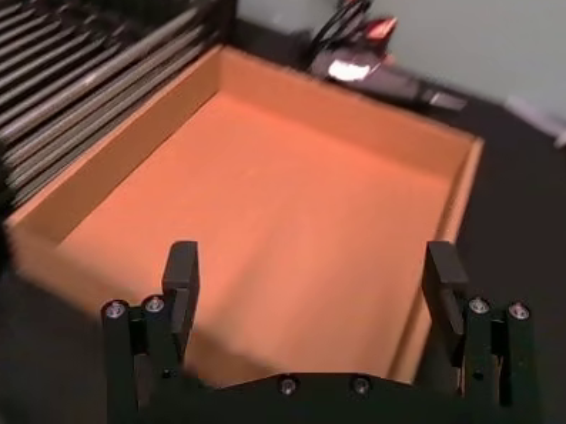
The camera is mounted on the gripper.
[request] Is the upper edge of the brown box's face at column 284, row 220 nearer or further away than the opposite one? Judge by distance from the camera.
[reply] further away
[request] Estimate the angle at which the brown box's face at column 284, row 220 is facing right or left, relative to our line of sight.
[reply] right by 8 degrees
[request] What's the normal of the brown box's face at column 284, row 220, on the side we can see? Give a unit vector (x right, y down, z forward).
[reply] x=0.10, y=-0.67, z=-0.74
